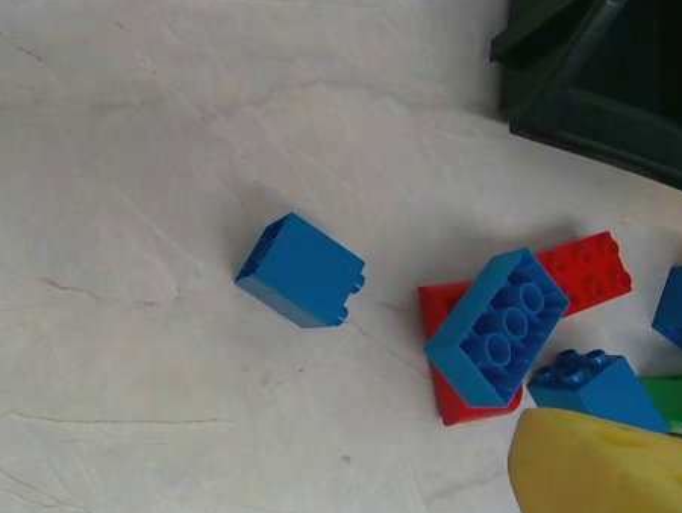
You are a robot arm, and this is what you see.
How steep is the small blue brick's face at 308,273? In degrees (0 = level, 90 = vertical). 4°
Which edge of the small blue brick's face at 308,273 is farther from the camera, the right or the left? Right
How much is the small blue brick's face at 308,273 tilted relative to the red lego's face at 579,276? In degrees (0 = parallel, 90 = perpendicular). 6°
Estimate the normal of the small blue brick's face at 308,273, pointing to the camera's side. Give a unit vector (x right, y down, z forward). (0.41, -0.08, -0.91)
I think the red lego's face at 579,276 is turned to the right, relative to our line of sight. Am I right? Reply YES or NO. YES
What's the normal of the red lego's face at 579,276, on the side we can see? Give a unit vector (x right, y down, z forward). (0.37, -0.17, -0.91)
